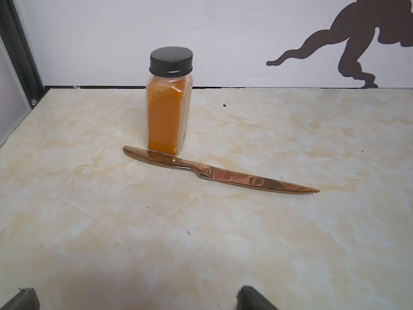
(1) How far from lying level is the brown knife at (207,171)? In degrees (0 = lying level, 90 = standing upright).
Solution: 1°
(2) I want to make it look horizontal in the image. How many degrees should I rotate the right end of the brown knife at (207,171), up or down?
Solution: turn it 14° up
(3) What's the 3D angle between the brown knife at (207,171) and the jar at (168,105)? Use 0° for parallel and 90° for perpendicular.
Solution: 87°
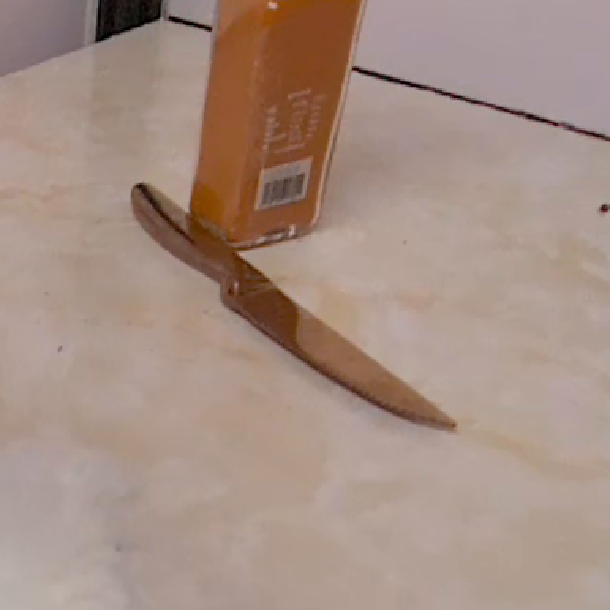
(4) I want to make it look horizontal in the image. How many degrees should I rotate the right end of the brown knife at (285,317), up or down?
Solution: turn it 38° up
